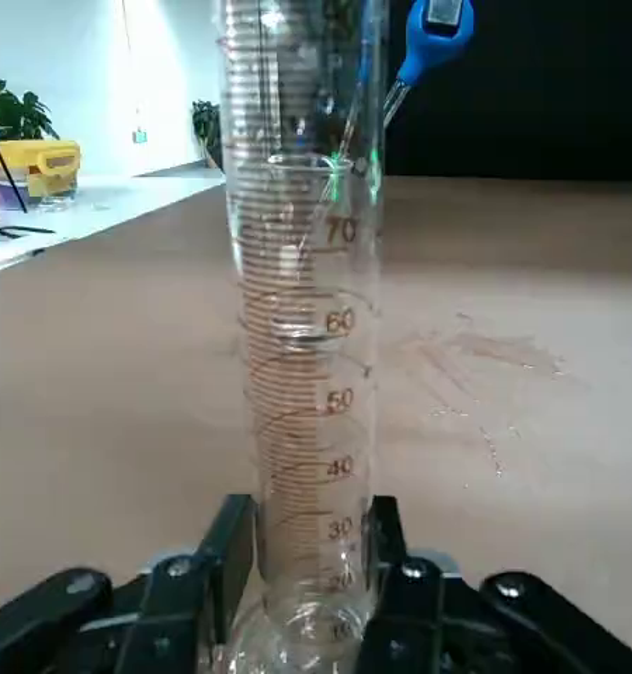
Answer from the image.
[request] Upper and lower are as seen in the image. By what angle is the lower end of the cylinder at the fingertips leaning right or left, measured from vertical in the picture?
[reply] right by 1 deg
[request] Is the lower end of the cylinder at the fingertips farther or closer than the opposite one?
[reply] farther
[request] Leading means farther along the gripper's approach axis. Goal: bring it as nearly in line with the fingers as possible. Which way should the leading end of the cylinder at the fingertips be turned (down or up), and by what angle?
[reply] turn it up by 74 deg
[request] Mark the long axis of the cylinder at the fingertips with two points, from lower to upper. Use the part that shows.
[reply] (316, 671) and (300, 0)
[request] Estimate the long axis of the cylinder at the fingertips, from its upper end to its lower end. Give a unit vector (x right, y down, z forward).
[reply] x=0.02, y=0.93, z=0.38
